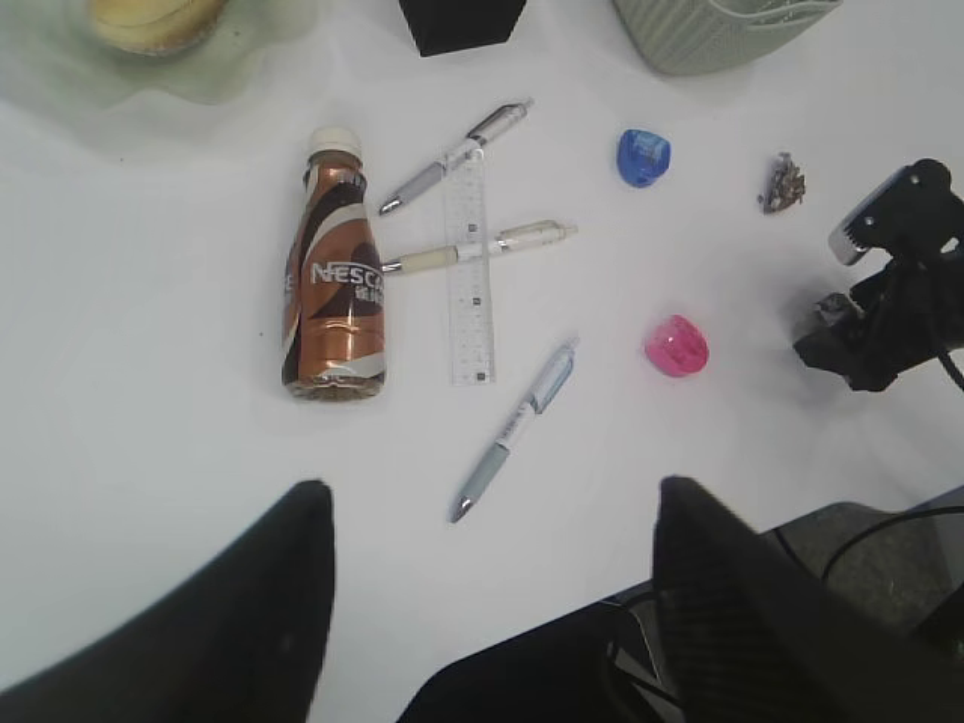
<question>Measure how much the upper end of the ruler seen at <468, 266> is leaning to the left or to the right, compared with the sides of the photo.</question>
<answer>left by 3°</answer>
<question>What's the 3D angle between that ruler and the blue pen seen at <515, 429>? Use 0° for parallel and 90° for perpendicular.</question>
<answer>41°</answer>
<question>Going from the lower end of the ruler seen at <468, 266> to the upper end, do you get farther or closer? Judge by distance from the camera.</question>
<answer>farther</answer>
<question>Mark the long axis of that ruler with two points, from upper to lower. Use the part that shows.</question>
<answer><462, 142> and <474, 385></answer>
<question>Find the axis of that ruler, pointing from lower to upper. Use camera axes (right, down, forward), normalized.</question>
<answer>x=-0.05, y=-0.99, z=0.16</answer>
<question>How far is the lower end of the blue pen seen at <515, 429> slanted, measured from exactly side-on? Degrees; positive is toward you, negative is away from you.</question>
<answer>19</answer>
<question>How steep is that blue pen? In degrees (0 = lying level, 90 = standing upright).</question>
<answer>1°</answer>
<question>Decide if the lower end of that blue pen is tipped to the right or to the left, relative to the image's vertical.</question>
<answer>left</answer>
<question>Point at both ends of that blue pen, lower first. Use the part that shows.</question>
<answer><450, 521> and <578, 340></answer>
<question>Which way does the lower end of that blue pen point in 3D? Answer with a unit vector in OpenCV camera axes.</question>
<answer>x=-0.57, y=0.74, z=-0.36</answer>
